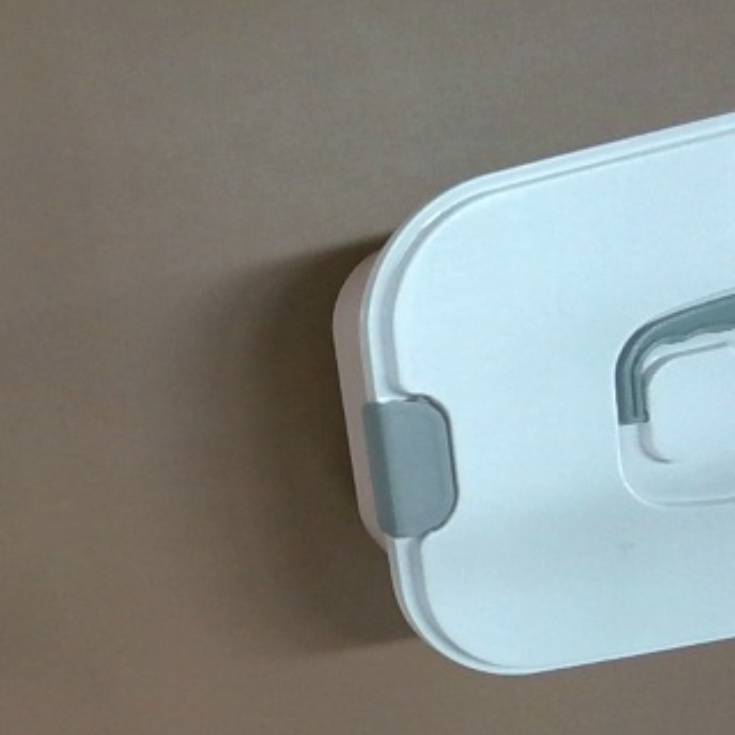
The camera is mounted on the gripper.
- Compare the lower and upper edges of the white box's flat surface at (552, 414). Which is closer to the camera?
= The upper edge.
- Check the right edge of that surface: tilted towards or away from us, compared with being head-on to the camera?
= Away from us.
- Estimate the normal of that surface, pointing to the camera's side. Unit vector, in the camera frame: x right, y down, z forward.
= (0.33, 0.08, -0.94)
